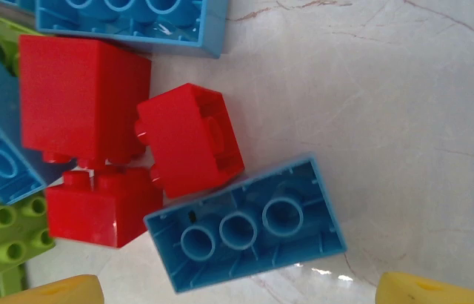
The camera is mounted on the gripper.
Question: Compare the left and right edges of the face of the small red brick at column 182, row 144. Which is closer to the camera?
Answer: right

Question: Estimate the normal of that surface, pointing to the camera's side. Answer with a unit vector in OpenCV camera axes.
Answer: (-0.29, 0.13, -0.95)

